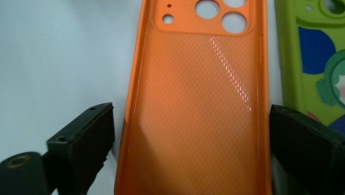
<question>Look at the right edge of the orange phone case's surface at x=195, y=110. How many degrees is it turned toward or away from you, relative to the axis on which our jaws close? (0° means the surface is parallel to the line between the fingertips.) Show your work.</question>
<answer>Normal (right, down, forward): x=-0.05, y=-0.23, z=-0.97
Line between the fingertips: x=1.00, y=0.01, z=0.01
Result: 3° toward</answer>
